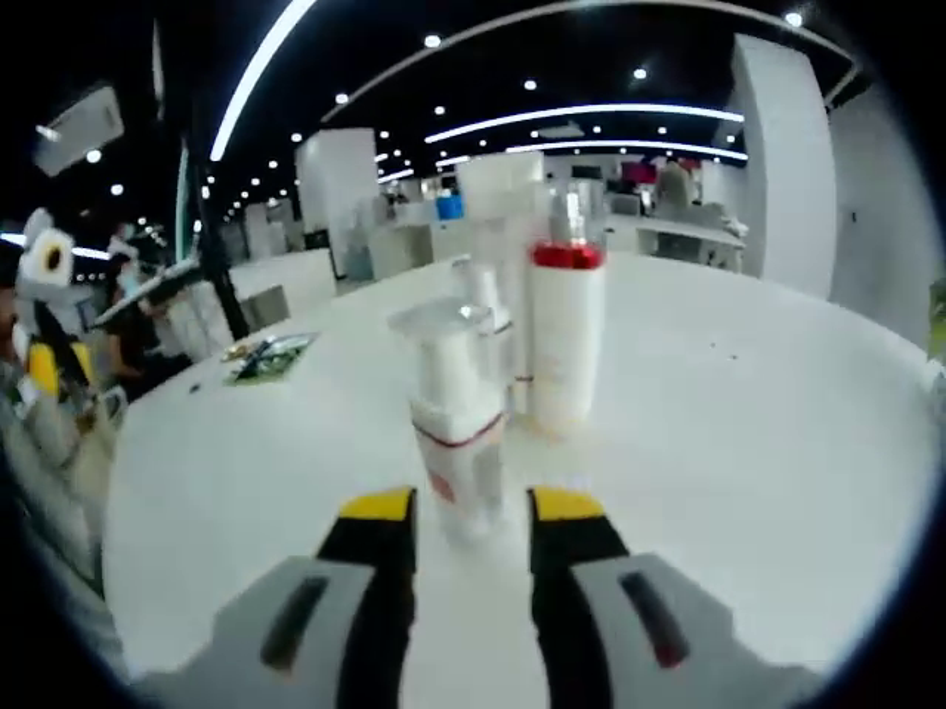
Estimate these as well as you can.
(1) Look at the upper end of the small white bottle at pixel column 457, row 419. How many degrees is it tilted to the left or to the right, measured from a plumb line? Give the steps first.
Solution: Ends: upper column 443, row 298; lower column 474, row 538
Axis, lower to upper (right, down, forward): x=-0.08, y=-0.92, z=-0.38
Up: x=-0.09, y=-0.88, z=-0.47
Result: To the right by 2 deg
